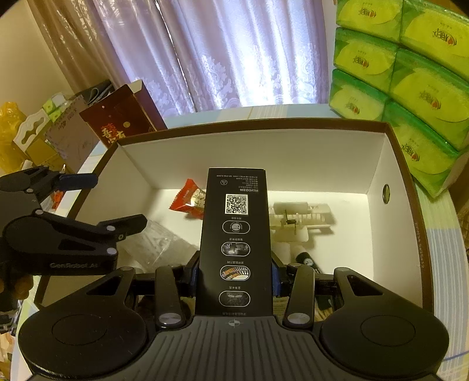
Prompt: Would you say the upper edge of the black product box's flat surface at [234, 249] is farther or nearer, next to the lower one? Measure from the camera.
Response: Farther.

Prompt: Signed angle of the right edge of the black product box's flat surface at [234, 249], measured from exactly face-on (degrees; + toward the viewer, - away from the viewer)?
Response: 0

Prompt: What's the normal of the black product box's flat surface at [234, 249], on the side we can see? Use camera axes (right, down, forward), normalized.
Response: (0.00, -0.61, -0.80)

